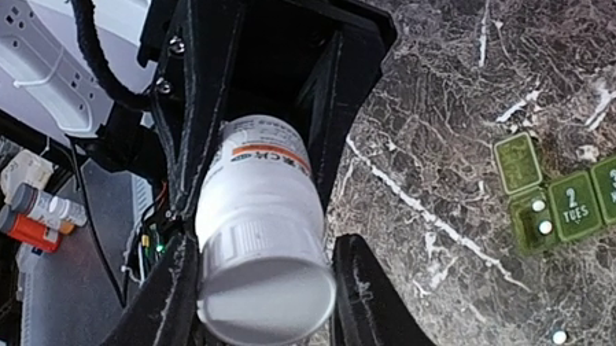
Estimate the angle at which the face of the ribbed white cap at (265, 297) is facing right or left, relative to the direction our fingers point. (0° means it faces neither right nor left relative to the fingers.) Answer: 5° right
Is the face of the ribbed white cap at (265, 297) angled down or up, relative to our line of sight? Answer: Down
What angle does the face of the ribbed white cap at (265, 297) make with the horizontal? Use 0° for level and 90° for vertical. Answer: 65°
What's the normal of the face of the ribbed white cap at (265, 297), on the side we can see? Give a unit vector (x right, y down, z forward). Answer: x=0.16, y=0.37, z=-0.92
